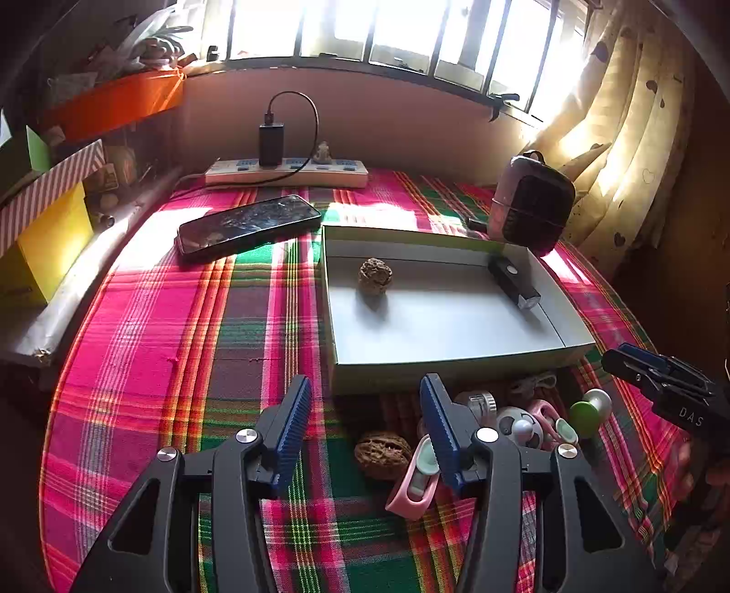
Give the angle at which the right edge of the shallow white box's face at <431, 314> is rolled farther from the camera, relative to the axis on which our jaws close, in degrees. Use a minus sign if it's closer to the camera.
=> 9
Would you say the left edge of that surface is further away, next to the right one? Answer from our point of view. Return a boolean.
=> false
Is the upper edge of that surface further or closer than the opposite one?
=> further
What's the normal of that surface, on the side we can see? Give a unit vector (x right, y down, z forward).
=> (0.16, -0.71, -0.69)
